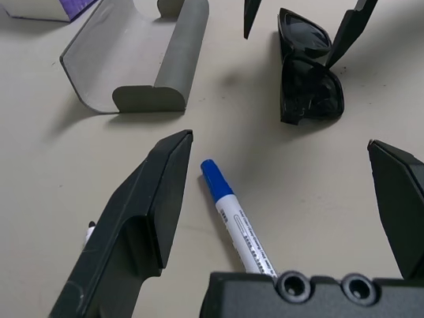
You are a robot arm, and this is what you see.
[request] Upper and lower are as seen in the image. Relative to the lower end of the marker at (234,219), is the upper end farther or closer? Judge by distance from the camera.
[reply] farther
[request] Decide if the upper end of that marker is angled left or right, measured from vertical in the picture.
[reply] left
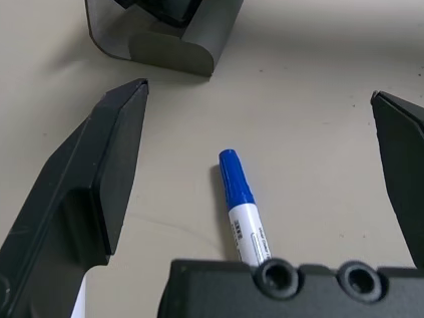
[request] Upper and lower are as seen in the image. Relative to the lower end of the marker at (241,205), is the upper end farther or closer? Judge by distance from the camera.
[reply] farther
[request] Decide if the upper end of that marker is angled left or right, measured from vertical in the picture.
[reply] left
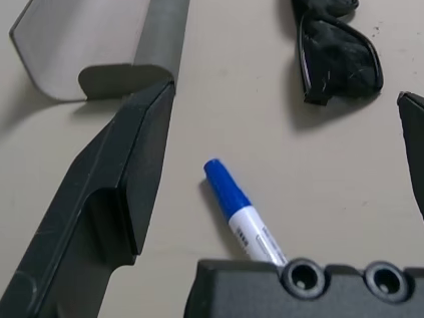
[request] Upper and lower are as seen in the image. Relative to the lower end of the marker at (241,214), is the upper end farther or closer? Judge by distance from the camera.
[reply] farther
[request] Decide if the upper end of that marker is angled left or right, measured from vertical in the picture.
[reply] left
